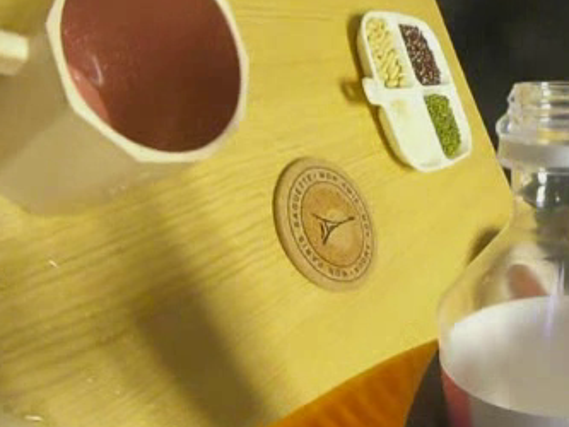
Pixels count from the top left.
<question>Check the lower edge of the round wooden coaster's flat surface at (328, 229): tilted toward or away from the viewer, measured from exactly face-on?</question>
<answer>Toward</answer>
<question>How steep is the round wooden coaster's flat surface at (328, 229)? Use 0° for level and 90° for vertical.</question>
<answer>0°</answer>
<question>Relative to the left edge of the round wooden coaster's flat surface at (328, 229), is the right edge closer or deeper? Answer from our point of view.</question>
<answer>Deeper</answer>
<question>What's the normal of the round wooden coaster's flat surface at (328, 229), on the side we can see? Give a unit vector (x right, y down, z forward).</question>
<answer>[0.64, -0.28, -0.72]</answer>
